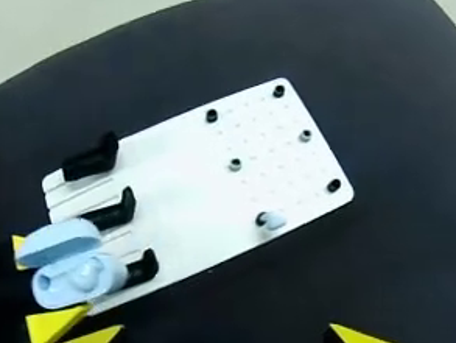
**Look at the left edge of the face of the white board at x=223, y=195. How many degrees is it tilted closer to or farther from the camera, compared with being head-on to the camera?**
farther from the camera by 1 degree

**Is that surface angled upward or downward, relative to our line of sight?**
upward

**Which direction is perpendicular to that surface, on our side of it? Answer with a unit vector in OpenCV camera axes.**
(0.00, -0.37, -0.93)

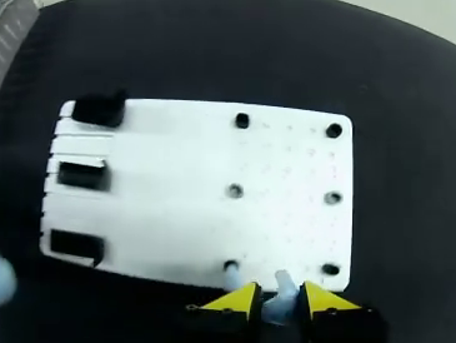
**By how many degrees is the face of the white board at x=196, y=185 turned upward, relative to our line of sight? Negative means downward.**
10

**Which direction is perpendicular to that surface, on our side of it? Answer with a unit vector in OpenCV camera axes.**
(-0.05, -0.22, -0.97)

